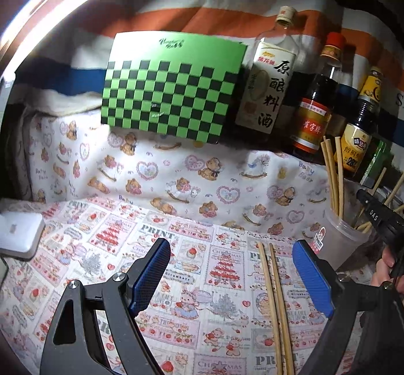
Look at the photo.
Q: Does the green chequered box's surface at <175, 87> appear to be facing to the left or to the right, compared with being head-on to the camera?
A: Left.
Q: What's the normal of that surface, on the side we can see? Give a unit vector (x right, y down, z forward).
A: (-0.10, 0.53, -0.84)
